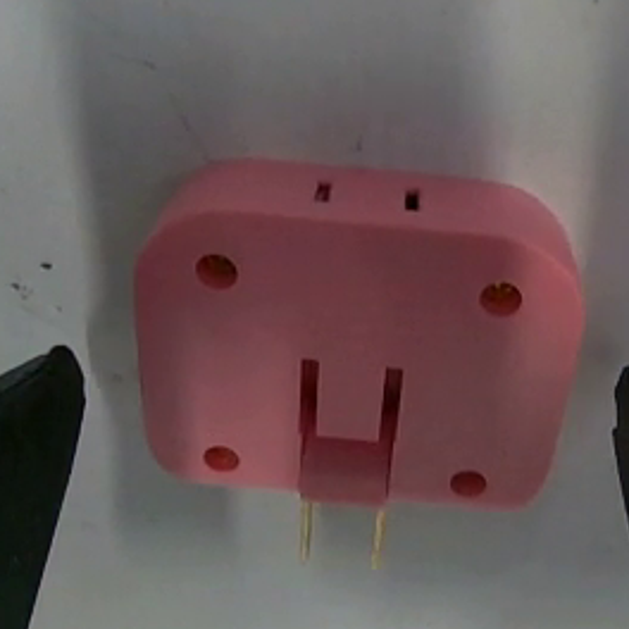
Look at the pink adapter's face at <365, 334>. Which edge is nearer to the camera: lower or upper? the upper edge
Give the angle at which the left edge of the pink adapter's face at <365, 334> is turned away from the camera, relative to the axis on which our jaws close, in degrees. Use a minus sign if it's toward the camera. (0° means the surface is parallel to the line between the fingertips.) 2
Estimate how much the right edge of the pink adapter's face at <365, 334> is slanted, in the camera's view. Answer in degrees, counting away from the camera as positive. -4
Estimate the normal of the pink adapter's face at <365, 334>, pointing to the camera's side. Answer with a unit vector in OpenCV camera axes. (-0.11, 0.58, -0.81)
